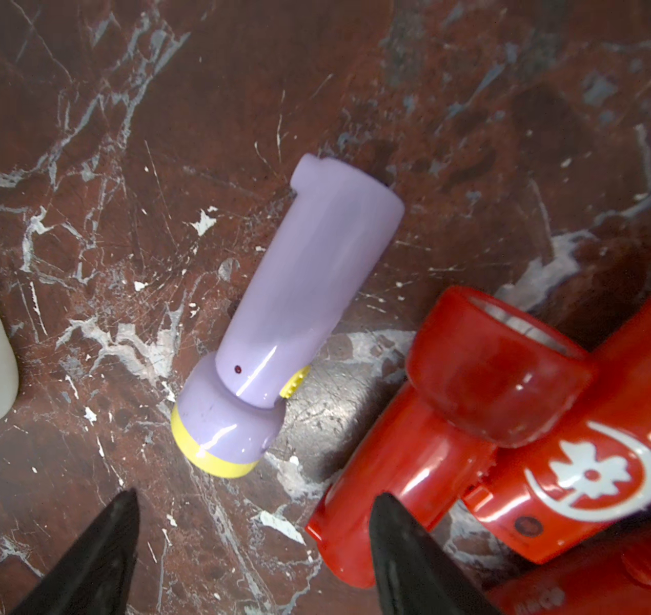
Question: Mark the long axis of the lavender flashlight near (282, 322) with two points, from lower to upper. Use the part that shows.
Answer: (199, 468) and (365, 174)

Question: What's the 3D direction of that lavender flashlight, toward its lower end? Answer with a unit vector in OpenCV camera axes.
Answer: (-0.52, 0.83, 0.20)

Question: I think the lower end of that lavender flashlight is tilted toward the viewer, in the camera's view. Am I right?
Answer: nope

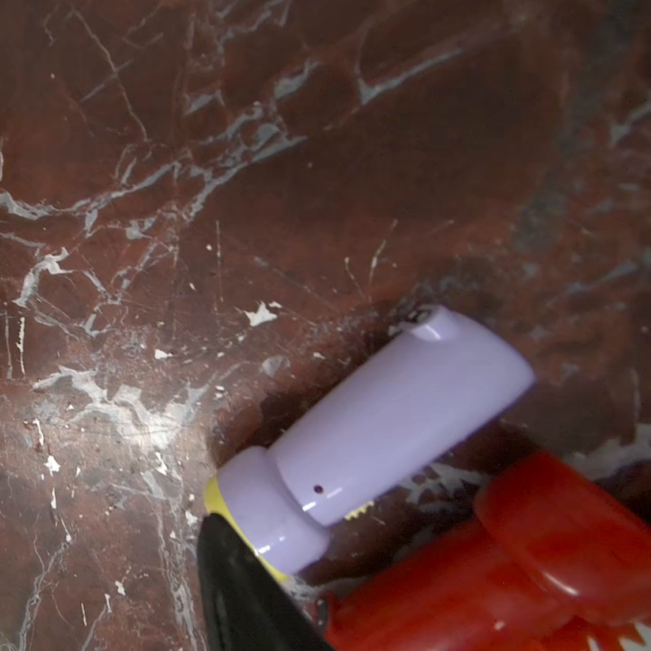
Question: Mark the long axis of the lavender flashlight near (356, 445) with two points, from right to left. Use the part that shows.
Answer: (498, 336) and (239, 535)

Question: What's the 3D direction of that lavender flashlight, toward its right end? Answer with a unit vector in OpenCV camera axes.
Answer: (0.71, -0.70, 0.08)

